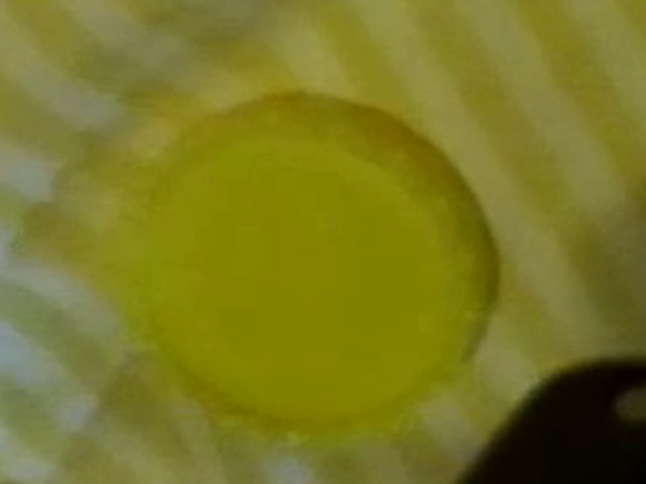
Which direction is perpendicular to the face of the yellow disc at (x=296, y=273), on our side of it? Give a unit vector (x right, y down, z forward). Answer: x=-0.29, y=0.44, z=-0.85
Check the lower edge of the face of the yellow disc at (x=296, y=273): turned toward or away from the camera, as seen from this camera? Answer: Away.
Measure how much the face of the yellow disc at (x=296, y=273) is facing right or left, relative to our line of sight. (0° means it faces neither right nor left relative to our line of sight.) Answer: 20 deg left.
